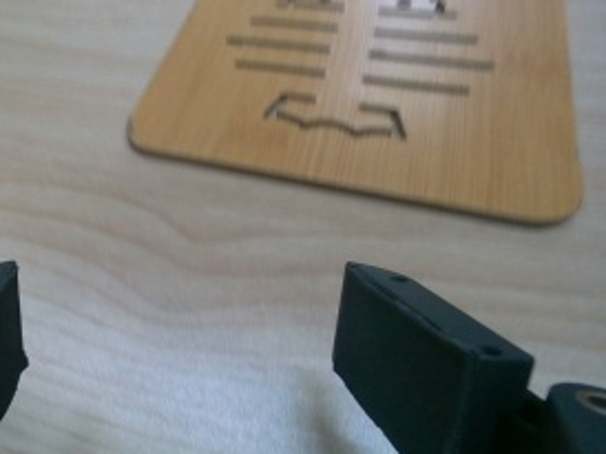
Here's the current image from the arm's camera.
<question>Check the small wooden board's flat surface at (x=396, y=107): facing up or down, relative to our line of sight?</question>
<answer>up</answer>
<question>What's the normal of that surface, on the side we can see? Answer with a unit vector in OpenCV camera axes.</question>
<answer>(0.13, -0.59, -0.80)</answer>
